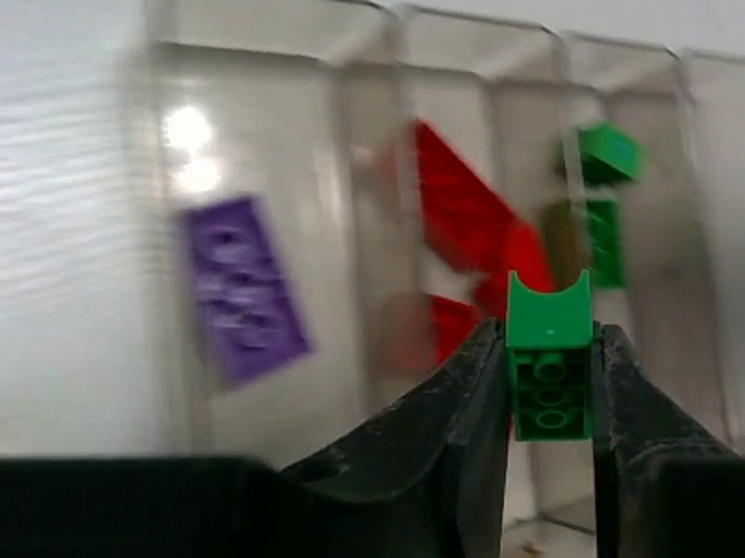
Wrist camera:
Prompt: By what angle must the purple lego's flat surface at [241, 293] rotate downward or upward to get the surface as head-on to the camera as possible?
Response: turn it downward by 2 deg

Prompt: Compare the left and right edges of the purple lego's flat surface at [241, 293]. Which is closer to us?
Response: the left edge

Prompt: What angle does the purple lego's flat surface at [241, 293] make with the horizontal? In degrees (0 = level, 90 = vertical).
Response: 2 deg

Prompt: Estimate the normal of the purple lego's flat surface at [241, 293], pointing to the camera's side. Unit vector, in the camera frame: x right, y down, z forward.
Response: x=0.38, y=-0.06, z=-0.92

